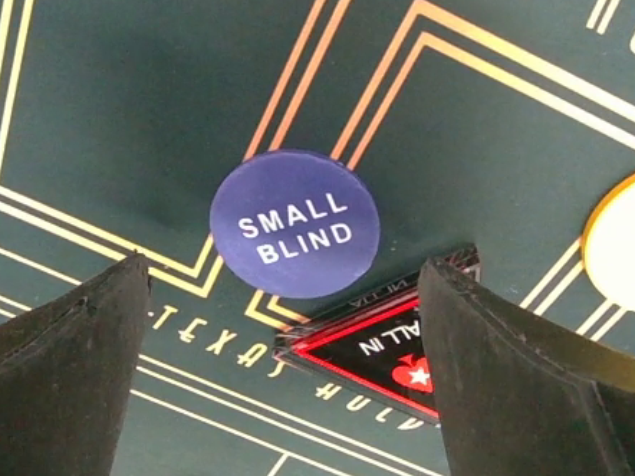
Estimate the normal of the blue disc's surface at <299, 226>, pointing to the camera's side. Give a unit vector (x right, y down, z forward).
x=-0.07, y=0.54, z=-0.84
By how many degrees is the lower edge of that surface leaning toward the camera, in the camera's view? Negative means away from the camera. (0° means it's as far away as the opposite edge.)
-32
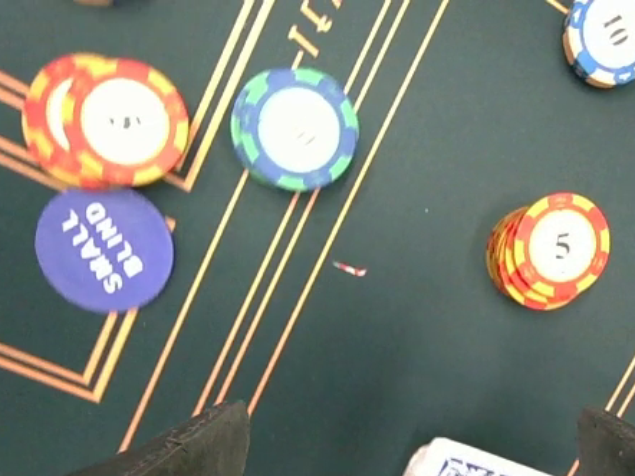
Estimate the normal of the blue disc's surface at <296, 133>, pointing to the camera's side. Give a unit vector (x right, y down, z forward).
x=0.02, y=0.02, z=-1.00
